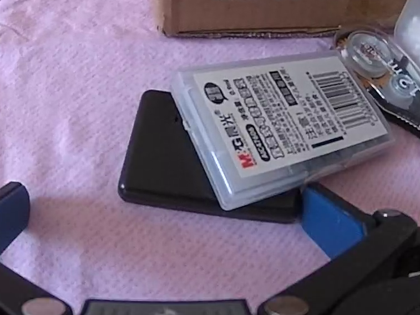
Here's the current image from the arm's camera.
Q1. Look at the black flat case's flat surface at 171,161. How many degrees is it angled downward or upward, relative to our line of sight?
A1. up by 29°

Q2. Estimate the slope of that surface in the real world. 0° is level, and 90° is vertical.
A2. 2°

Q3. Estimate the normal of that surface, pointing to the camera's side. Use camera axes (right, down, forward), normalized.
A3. x=0.08, y=-0.50, z=-0.86

